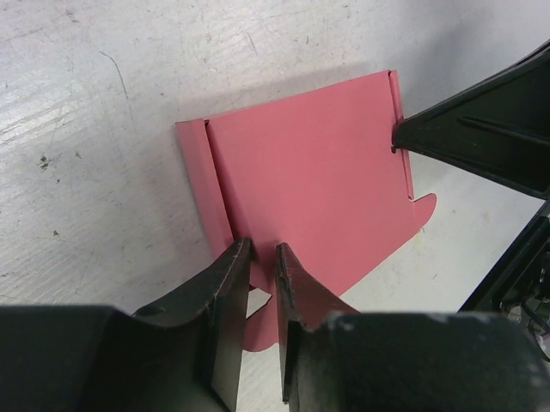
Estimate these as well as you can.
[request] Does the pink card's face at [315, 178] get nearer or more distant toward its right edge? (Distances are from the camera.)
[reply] More distant
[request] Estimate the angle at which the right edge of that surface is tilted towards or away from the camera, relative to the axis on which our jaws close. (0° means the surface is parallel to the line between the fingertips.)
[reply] Away from the camera by 36°
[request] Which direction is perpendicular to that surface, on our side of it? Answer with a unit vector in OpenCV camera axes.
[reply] (0.58, 0.05, -0.81)
